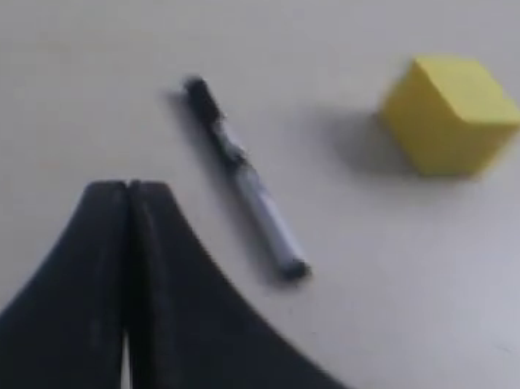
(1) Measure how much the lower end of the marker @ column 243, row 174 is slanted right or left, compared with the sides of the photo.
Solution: right by 30 degrees
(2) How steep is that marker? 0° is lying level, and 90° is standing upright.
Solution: 0 degrees
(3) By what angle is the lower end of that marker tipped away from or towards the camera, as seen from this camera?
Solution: towards the camera by 25 degrees
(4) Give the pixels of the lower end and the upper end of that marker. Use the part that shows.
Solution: column 302, row 278 and column 188, row 79
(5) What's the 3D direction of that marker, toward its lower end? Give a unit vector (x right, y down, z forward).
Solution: (0.46, 0.81, -0.38)
